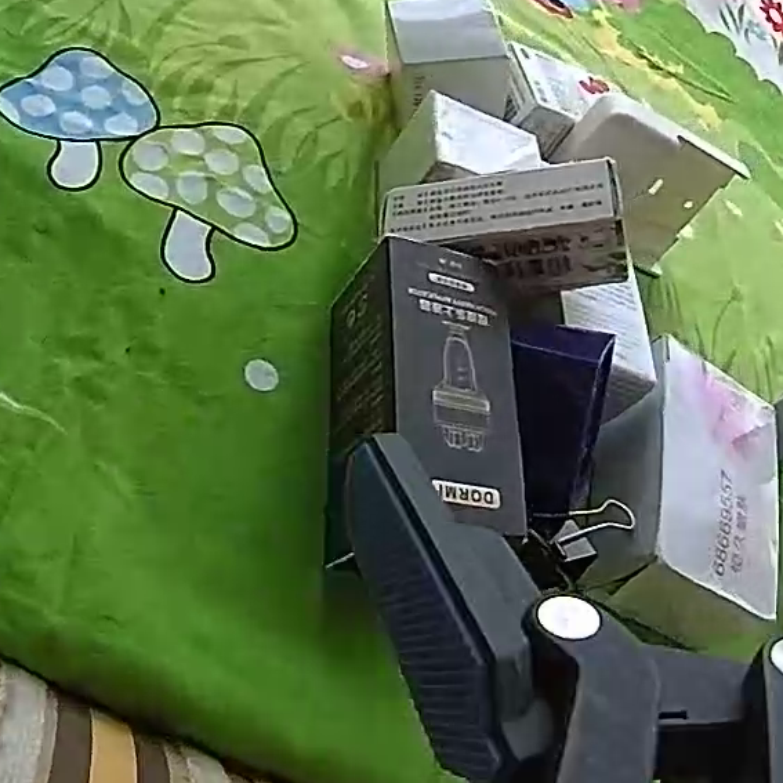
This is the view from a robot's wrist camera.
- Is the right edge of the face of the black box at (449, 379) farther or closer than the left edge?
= Farther
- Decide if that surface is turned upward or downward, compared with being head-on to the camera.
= Upward
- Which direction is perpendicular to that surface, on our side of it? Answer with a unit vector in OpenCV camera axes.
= (0.47, -0.43, -0.77)
